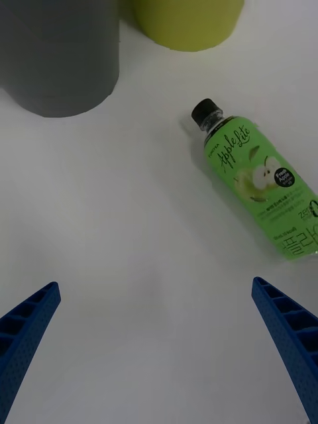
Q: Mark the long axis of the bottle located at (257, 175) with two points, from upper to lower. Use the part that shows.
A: (202, 101) and (314, 254)
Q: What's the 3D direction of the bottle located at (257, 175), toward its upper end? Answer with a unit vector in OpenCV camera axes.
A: [-0.52, -0.83, 0.19]
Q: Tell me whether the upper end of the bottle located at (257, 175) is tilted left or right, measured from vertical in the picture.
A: left
